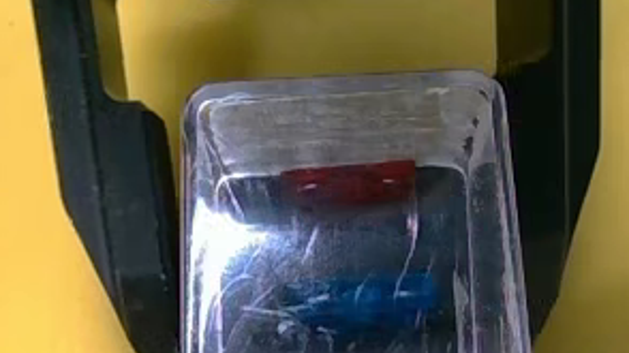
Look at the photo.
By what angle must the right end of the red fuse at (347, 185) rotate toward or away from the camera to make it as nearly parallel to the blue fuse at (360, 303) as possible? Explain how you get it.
Ends: right (414, 180); left (282, 190)
Axis, left to right (right, down, forward): (1.00, -0.07, 0.03)
Other ends: right (437, 302); left (285, 305)
Other axis, left to right: (0.99, 0.00, 0.11)
Result: Turn it away from the camera by 4 degrees

